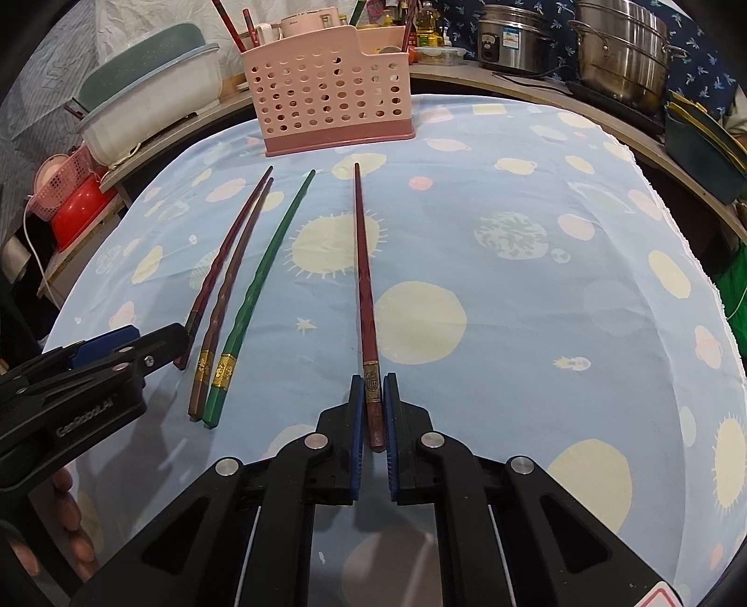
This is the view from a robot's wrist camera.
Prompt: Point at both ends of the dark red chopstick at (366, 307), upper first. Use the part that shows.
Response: (355, 162) and (378, 452)

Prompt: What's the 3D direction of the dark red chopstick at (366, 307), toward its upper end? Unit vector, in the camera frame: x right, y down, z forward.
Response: (-0.08, -0.77, 0.63)

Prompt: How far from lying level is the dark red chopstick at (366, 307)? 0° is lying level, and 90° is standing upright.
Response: 1 deg

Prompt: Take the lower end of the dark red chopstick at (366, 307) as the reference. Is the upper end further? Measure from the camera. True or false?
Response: true

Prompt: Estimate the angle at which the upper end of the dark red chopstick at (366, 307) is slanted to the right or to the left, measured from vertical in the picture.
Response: 4 deg to the left

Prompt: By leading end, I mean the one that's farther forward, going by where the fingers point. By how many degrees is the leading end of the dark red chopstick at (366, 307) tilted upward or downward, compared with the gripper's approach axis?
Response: 38 deg upward

